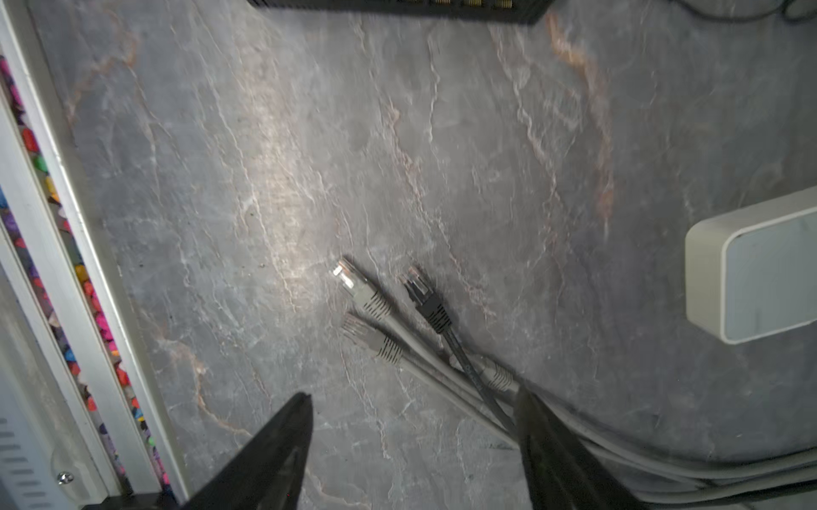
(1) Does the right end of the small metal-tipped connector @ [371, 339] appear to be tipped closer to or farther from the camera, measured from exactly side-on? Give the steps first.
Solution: Ends: right [401, 358]; left [342, 320]
Axis, left to right (right, down, forward): x=0.81, y=0.55, z=0.18
Result: farther
